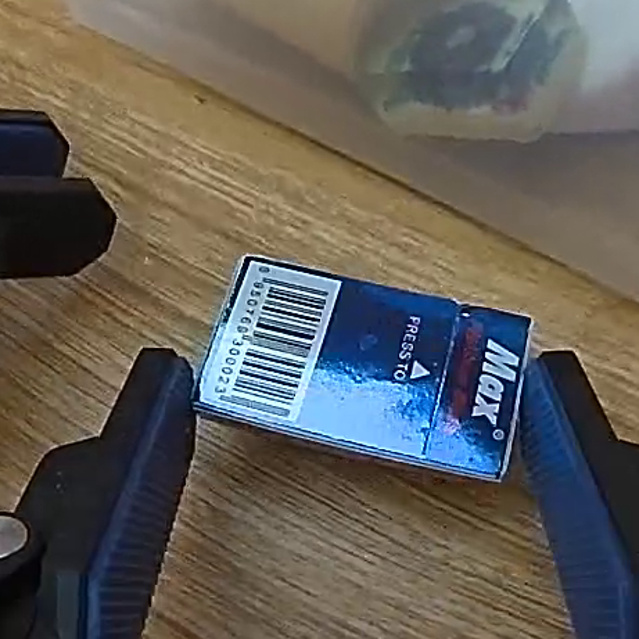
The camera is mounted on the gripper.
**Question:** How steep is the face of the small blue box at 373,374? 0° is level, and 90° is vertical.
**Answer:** 5°

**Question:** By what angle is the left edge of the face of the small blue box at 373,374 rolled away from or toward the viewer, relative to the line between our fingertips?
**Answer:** away by 1°

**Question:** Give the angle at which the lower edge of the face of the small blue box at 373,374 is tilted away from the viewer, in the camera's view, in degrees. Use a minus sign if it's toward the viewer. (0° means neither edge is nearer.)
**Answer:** -20

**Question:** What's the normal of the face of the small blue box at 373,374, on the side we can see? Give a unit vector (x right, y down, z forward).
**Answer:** [-0.04, -0.40, -0.92]

